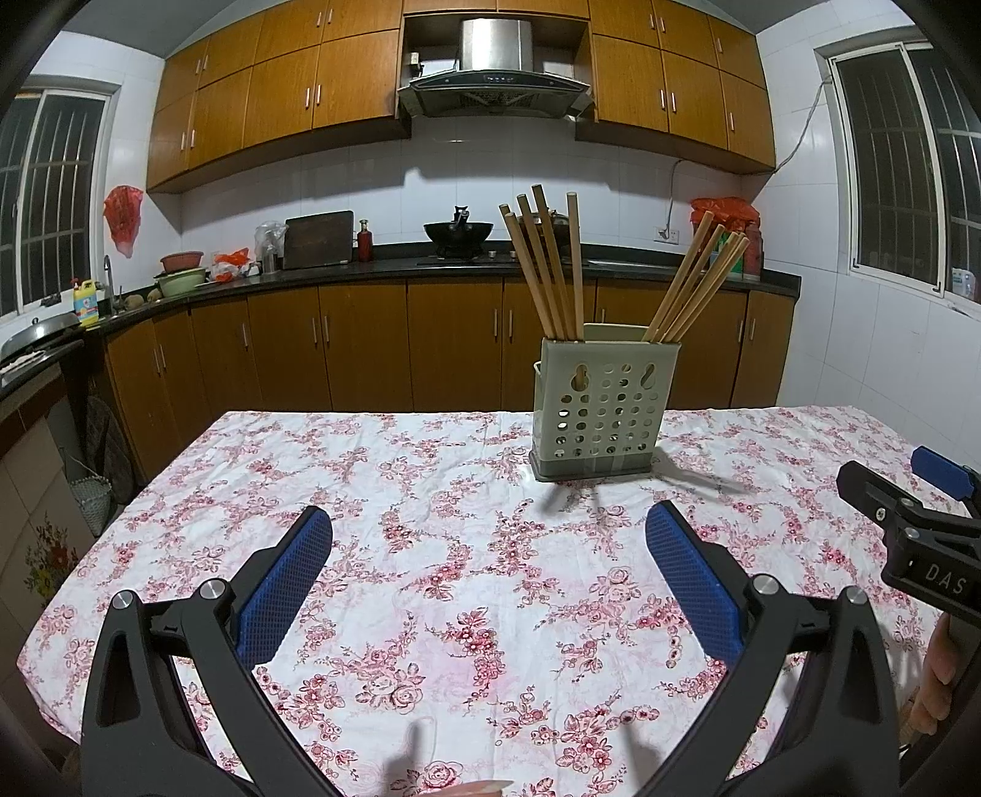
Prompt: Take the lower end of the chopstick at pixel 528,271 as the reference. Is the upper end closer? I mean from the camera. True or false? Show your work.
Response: Ends: upper 504,203; lower 551,339
Axis, lower to upper (right, down, forward): [-0.34, -0.67, -0.66]
Result: True

